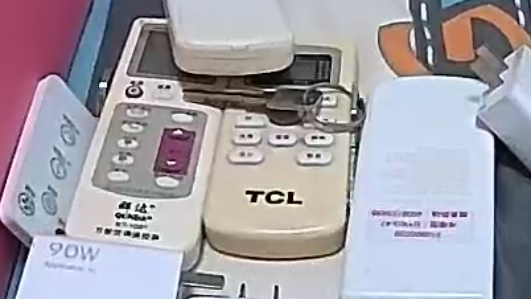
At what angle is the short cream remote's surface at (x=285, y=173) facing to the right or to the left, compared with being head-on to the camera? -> 4 deg left
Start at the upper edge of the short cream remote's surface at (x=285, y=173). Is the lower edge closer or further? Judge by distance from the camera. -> closer
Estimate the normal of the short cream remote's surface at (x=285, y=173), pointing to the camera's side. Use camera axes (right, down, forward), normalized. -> (-0.06, -0.70, -0.72)
